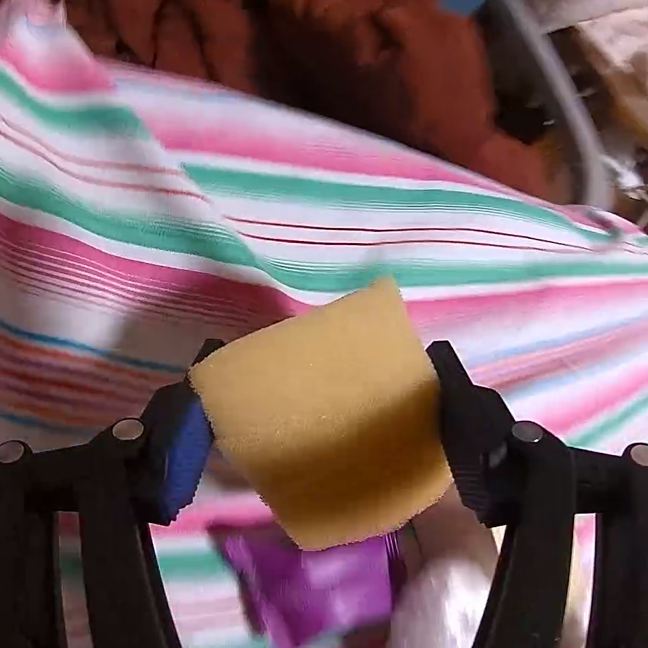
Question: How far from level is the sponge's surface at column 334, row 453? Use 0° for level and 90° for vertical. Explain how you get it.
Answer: Normal (right, down, forward): x=0.12, y=0.31, z=-0.94
Up: x=0.44, y=-0.21, z=-0.87
Result: 35°

